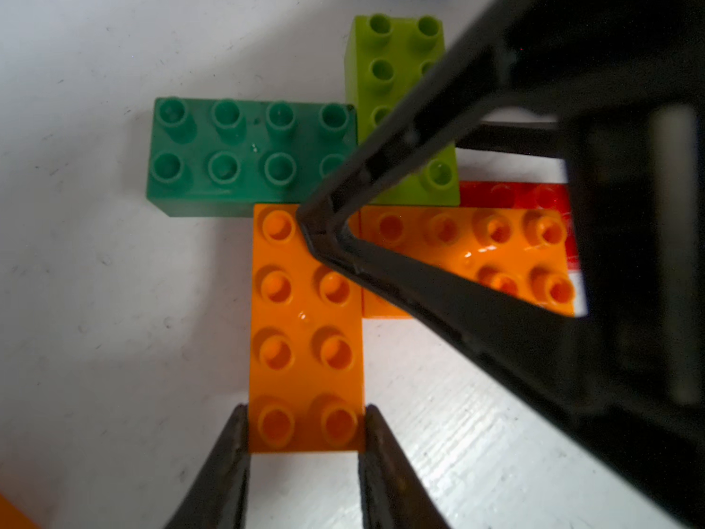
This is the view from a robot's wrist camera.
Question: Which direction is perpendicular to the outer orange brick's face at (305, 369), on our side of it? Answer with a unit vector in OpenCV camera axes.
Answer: (0.17, -0.13, -0.98)

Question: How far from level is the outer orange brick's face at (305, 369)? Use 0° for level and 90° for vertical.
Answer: 2 deg

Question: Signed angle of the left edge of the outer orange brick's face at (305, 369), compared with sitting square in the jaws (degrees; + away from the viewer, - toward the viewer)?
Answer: -1

